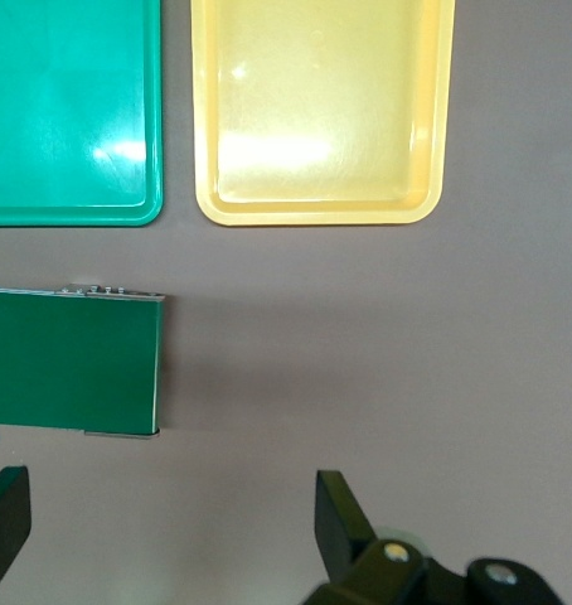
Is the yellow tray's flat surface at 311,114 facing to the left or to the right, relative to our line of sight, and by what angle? 10° right
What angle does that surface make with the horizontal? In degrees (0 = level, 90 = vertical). 1°
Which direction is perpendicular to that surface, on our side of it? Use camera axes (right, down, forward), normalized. [0.12, 0.19, -0.97]
